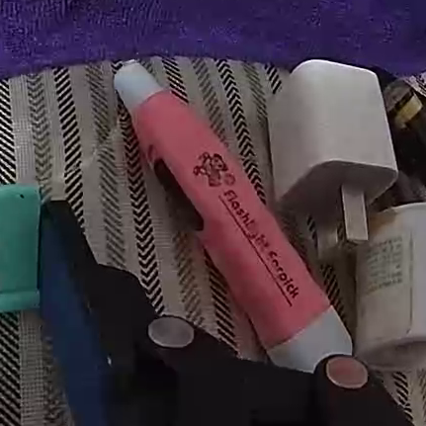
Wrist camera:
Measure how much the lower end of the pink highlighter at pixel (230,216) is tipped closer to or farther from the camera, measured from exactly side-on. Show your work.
Ends: lower (324,373); upper (124,62)
Axis, upper to lower (right, down, forward): (0.56, 0.82, -0.14)
Result: 7° closer

